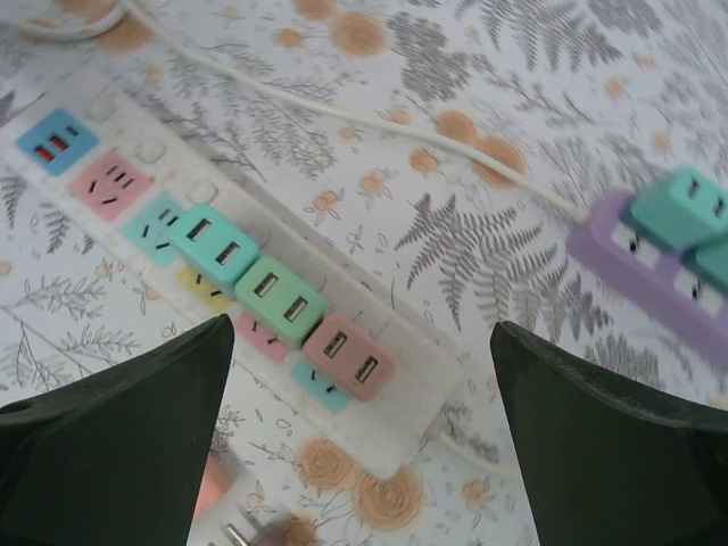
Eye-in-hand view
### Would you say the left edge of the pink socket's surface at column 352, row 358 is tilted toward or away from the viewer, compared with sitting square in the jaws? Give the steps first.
Normal (right, down, forward): [0.15, -0.23, -0.96]
Line between the fingertips: [1.00, 0.00, -0.01]
Result: Toward.

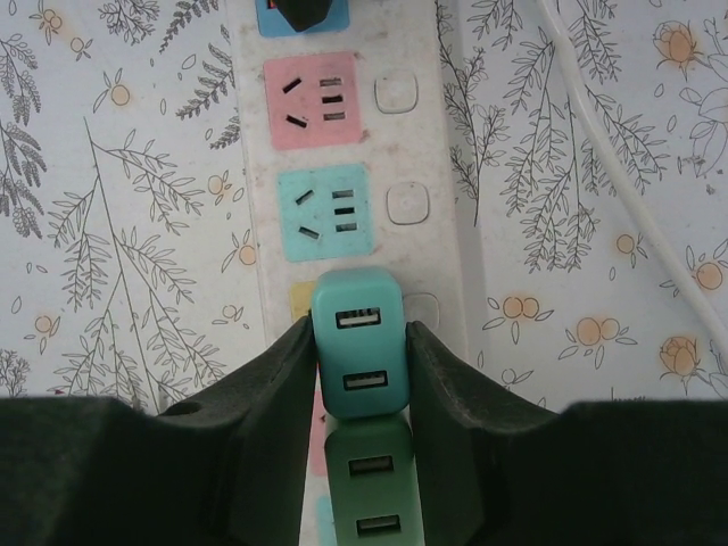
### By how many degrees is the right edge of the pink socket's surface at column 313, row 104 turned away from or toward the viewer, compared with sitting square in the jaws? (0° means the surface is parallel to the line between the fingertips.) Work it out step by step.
Normal (right, down, forward): [0.01, 0.05, -1.00]
Line between the fingertips: [1.00, 0.00, -0.01]
Result: 1 degree away.

